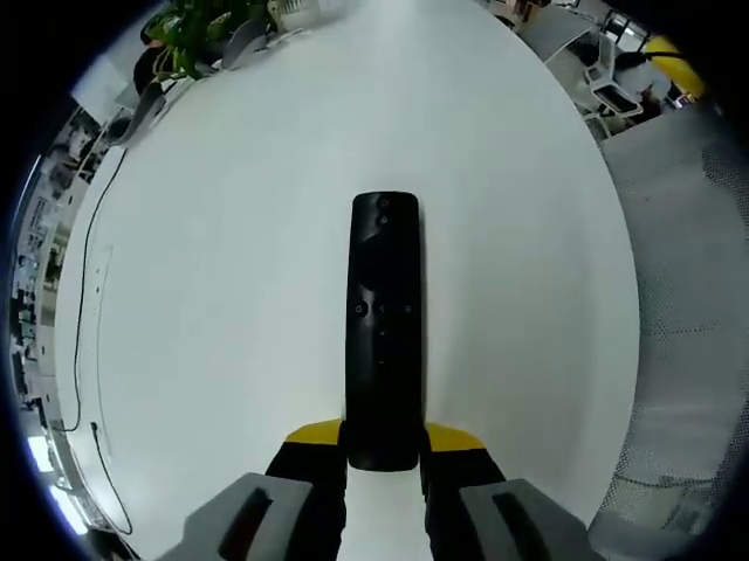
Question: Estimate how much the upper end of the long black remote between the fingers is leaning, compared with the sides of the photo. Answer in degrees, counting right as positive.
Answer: 2

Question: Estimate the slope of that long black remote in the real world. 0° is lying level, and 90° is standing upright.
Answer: 0 deg

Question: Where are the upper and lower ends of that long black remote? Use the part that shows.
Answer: (x=389, y=191) and (x=381, y=470)

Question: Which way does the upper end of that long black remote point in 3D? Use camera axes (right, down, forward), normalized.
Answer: (0.04, -0.97, 0.24)

